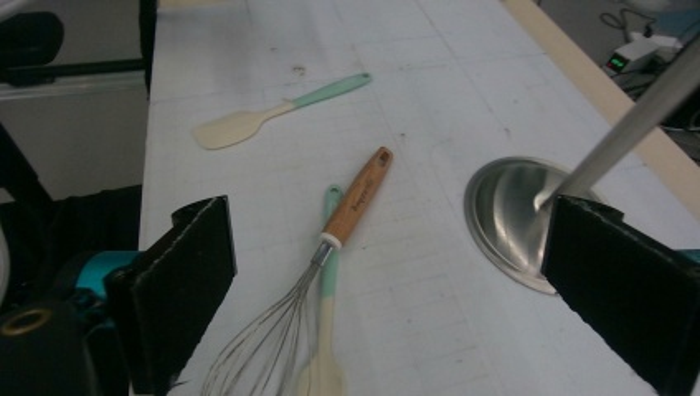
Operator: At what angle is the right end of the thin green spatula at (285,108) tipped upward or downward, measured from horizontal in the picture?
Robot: Up by 21°
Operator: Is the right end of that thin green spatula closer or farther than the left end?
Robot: Farther
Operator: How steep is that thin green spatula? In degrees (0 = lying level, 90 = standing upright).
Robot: 0°
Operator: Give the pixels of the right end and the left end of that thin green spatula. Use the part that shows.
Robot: (370,75) and (197,142)
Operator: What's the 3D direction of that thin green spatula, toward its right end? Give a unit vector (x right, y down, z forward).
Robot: (0.83, -0.43, 0.34)
